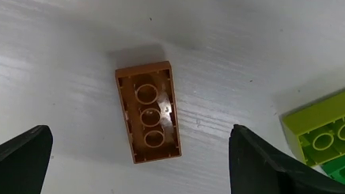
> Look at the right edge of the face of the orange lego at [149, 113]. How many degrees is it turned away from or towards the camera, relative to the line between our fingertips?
Away by 7 deg
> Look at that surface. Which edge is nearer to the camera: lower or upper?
Upper
